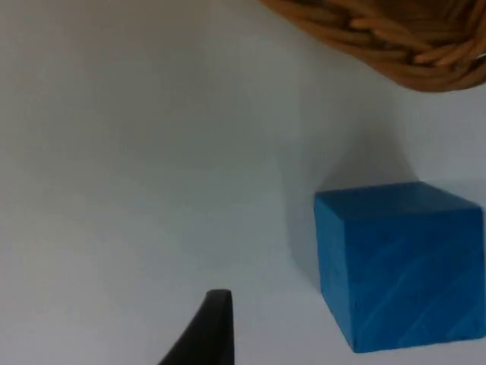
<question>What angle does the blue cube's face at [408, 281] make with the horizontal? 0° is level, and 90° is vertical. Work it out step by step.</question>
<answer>Normal (right, down, forward): [0.00, 0.17, -0.99]
Up: [0.03, 0.17, -0.99]
Result: 1°</answer>
